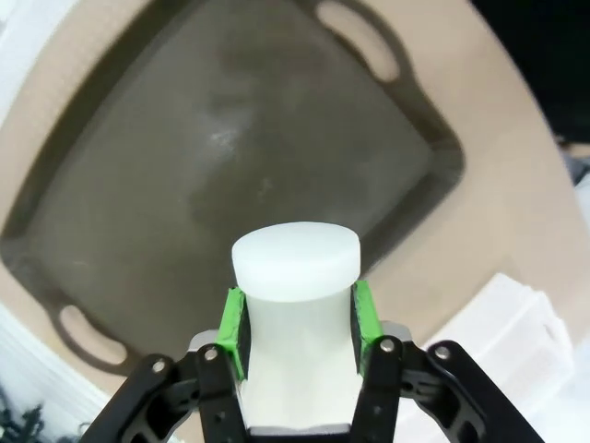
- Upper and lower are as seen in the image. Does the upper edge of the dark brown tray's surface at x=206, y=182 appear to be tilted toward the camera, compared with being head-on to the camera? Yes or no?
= yes
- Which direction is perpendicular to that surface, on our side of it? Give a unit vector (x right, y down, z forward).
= x=0.09, y=0.29, z=-0.95
